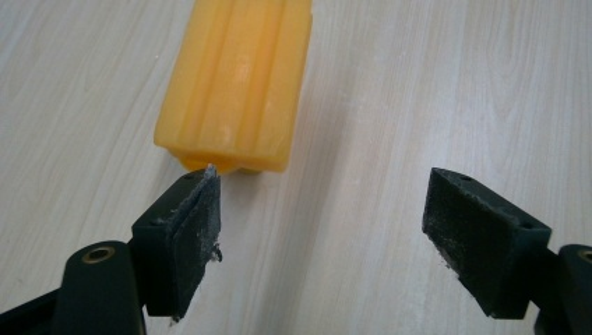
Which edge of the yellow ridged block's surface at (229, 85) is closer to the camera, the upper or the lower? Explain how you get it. Normal (right, down, forward): (-0.07, -0.29, -0.96)
Result: the lower edge
